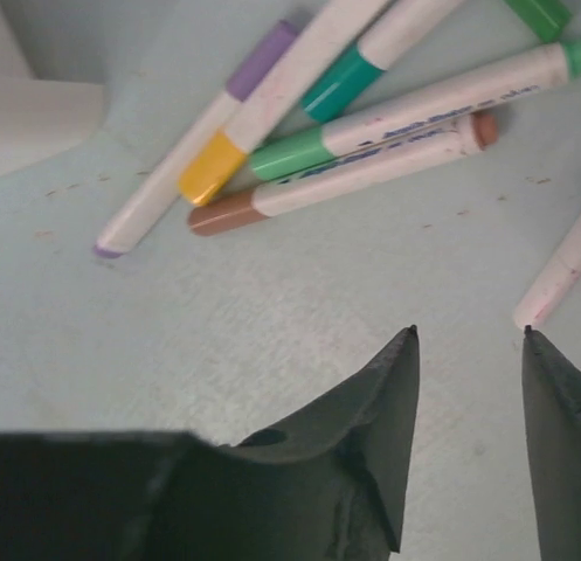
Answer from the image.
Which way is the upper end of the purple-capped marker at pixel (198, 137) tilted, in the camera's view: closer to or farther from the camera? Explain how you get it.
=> Ends: upper (289, 23); lower (104, 258)
Axis, lower to upper (right, down, forward): x=0.57, y=-0.59, z=-0.57
Result: Closer.
